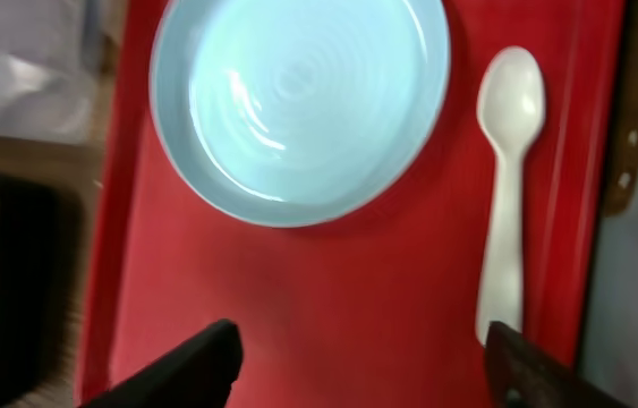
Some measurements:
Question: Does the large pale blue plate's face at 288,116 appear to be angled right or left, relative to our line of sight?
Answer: Left.

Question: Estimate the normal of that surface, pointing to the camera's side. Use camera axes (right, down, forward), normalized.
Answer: x=-0.34, y=-0.03, z=-0.94

